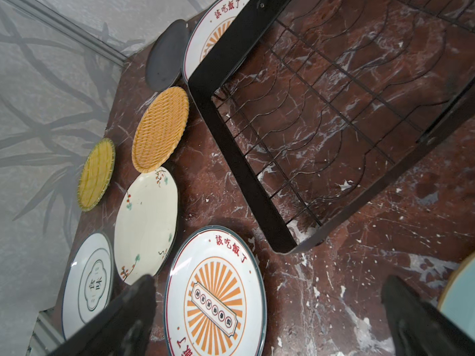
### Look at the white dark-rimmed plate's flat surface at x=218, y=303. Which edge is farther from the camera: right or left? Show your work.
Normal (right, down, forward): [-0.65, -0.20, -0.74]
Result: Left.

